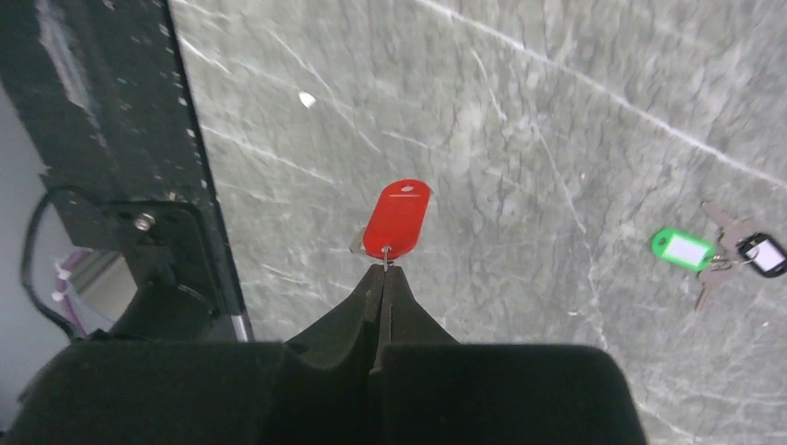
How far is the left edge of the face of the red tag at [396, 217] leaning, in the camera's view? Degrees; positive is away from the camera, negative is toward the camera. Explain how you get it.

Normal (right, down, forward): x=0.07, y=-0.62, z=-0.79
Result: -5

